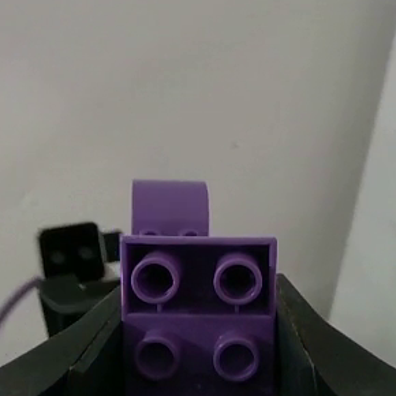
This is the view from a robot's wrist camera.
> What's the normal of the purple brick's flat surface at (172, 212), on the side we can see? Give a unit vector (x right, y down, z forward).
[-0.07, -0.33, -0.94]
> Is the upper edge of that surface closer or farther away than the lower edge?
farther away
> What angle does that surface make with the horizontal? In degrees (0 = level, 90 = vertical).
80 degrees
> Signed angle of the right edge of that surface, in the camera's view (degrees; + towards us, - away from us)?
7
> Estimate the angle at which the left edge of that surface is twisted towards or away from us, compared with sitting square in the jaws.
away by 1 degree
